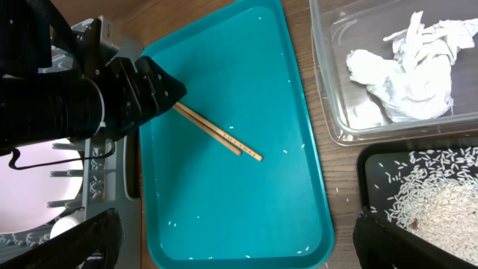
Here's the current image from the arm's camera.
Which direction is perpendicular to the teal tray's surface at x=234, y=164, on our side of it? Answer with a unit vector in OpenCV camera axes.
x=-0.42, y=-0.13, z=-0.90
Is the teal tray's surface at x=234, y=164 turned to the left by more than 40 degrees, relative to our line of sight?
No
